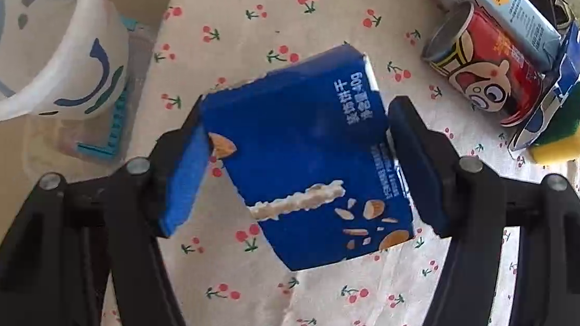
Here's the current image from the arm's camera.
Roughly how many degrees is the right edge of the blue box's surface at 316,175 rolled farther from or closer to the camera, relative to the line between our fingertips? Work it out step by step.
Normal (right, down, forward): x=-0.06, y=0.46, z=-0.88
Line between the fingertips: x=1.00, y=0.01, z=-0.03
Result: Closer by 2°.
